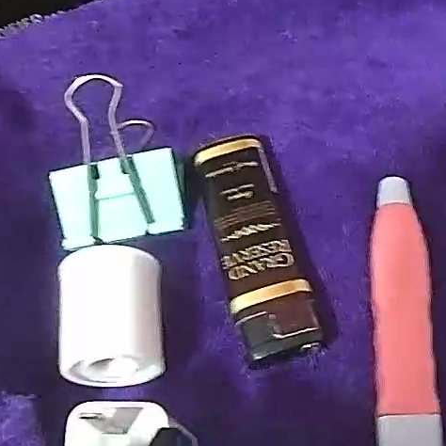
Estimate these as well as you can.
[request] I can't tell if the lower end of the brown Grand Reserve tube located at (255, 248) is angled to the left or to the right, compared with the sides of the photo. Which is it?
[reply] Right
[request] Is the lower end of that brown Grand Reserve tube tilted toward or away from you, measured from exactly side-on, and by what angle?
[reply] 32 degrees toward
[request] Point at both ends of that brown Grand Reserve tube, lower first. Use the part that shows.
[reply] (285, 358) and (226, 138)
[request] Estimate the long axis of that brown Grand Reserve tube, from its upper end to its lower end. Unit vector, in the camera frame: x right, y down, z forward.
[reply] [0.19, 0.80, -0.56]
